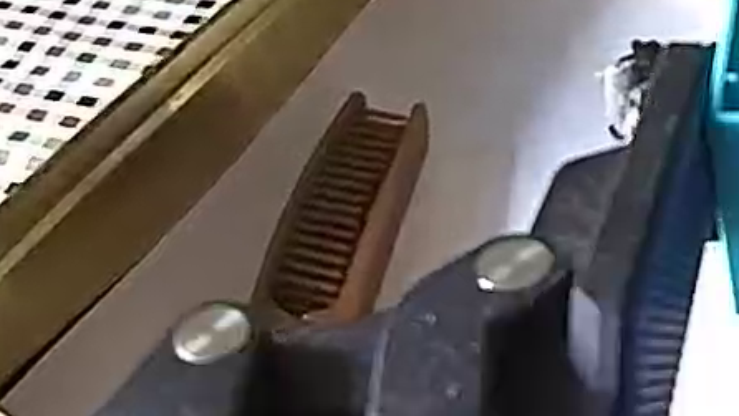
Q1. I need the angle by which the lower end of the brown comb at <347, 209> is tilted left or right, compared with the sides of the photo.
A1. Left by 22°.

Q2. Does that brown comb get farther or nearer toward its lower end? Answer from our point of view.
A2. Nearer.

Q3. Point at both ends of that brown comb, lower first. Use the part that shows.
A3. <302, 326> and <395, 92>

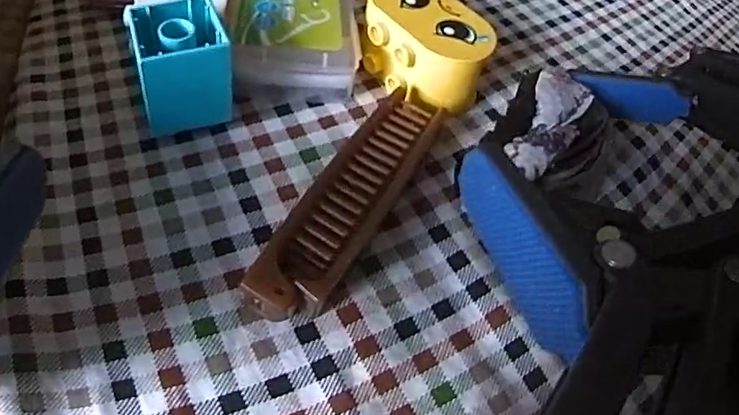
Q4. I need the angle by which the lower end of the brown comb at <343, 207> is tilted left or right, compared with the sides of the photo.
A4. Left by 36°.

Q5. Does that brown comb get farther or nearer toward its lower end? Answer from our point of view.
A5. Nearer.

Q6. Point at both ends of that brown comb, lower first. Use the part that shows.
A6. <260, 313> and <418, 95>

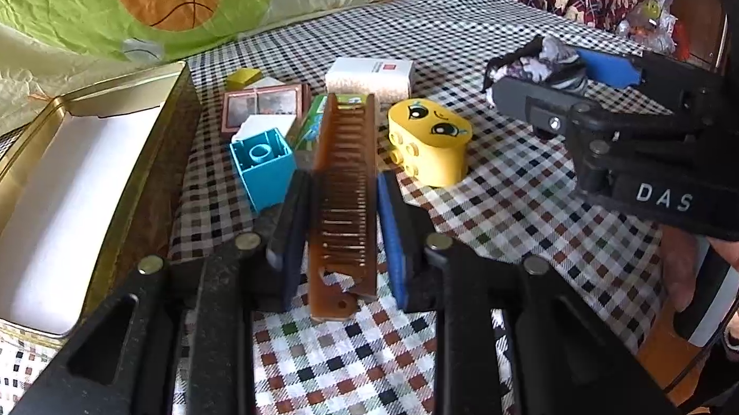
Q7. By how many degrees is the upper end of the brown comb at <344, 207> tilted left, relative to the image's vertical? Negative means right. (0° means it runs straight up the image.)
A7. 0

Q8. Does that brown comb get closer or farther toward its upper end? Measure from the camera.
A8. Farther.

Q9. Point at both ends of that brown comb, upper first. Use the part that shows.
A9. <344, 93> and <344, 320>

